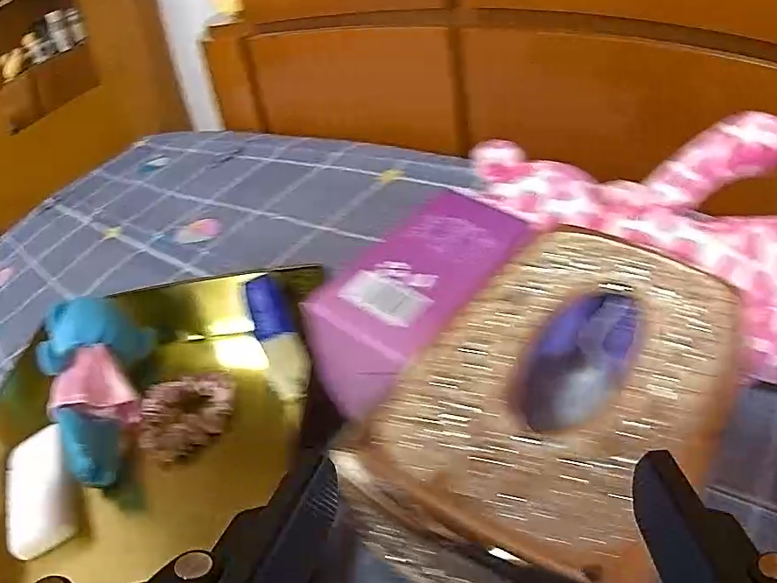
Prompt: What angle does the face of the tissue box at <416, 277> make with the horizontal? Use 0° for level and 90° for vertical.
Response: 12 degrees.

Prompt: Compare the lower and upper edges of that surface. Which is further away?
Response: The upper edge.

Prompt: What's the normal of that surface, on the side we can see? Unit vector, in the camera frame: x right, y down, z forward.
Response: [-0.05, -0.69, -0.72]

